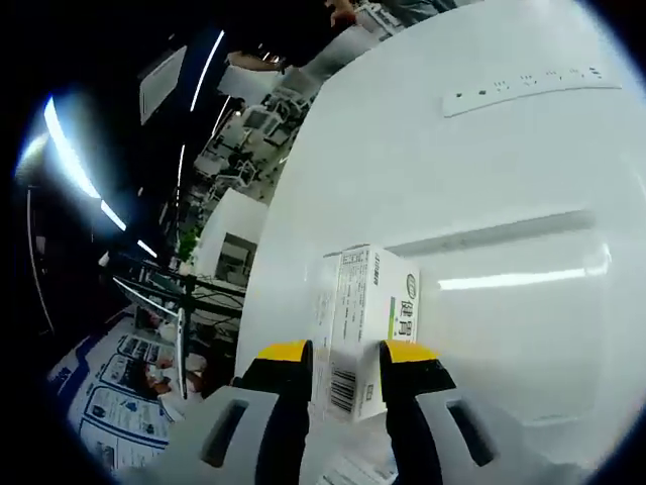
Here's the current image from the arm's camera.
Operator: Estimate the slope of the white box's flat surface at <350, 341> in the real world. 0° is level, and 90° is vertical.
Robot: 1°
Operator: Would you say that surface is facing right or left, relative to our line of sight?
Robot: left
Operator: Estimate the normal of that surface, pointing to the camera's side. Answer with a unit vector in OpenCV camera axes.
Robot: x=-0.77, y=-0.30, z=-0.56
